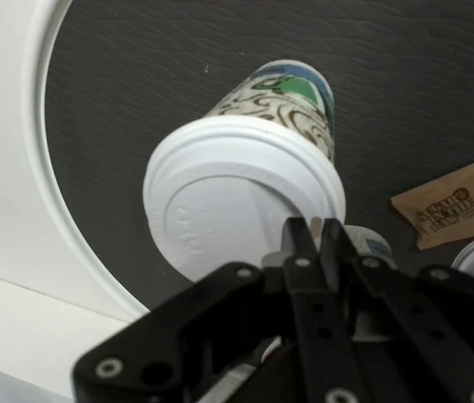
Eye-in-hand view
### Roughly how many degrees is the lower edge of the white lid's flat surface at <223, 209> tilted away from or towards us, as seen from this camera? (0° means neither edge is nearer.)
34° away.

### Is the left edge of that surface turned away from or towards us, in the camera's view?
Away.

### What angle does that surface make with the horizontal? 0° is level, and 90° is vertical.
9°.

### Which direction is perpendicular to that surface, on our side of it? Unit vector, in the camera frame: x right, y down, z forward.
x=-0.17, y=0.54, z=-0.83

